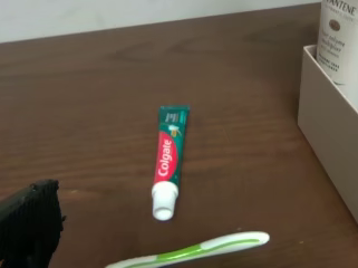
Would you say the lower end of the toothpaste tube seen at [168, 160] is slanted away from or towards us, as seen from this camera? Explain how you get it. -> Ends: lower [162, 220]; upper [174, 105]
Axis, upper to lower (right, down, forward): [-0.04, 0.62, -0.79]
Result: towards us
